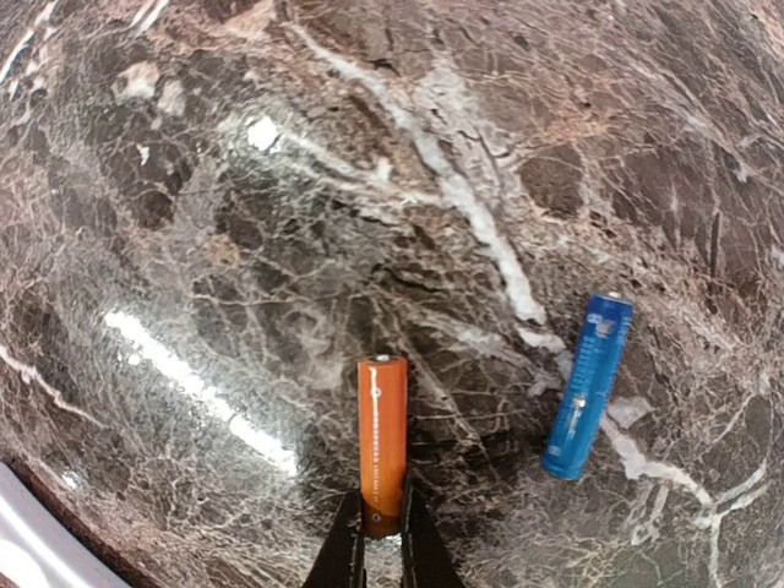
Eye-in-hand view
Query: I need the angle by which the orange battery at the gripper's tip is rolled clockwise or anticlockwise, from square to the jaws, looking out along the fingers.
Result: 2 degrees clockwise
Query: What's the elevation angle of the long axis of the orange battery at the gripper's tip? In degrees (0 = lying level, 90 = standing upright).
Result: 5 degrees
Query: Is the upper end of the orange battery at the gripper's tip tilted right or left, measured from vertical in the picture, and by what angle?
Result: 1 degree right
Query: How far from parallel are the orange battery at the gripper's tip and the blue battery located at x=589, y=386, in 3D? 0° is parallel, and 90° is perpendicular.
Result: 13 degrees
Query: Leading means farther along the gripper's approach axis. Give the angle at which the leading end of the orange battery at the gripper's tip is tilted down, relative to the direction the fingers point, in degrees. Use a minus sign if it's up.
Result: -65
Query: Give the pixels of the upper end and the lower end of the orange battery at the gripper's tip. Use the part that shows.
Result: x=384, y=355 and x=381, y=537
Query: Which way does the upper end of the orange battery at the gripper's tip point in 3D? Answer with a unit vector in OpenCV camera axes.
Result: (0.02, -1.00, 0.00)
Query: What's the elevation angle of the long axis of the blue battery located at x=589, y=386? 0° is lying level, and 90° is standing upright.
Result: 1 degree
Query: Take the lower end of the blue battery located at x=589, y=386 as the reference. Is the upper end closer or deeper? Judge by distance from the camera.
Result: closer
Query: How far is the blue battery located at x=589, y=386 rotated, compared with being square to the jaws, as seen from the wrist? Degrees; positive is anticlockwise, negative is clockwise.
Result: -15
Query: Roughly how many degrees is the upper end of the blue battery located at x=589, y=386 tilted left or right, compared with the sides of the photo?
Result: 18 degrees right
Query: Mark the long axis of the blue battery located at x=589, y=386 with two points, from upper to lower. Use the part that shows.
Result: x=615, y=293 and x=557, y=476
